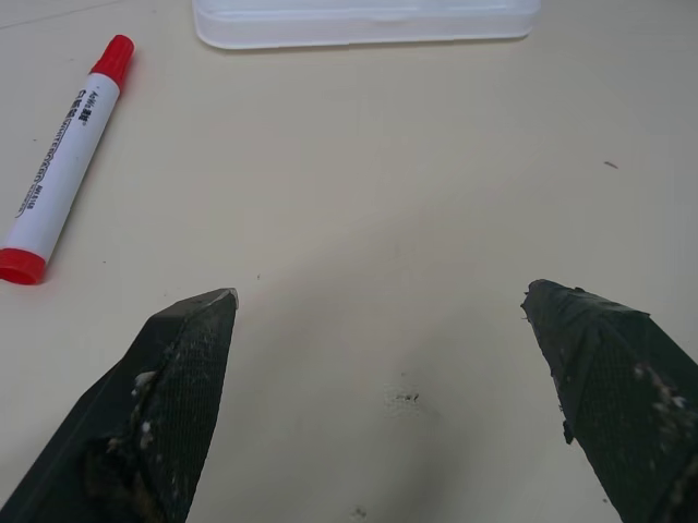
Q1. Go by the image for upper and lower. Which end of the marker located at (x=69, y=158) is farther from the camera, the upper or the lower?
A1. Upper

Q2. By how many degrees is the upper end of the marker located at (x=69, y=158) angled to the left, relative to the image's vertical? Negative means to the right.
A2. -25

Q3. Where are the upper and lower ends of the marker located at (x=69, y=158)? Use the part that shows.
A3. (x=126, y=37) and (x=12, y=282)

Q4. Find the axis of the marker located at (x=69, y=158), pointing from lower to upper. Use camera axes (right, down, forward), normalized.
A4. (0.00, -0.86, 0.51)

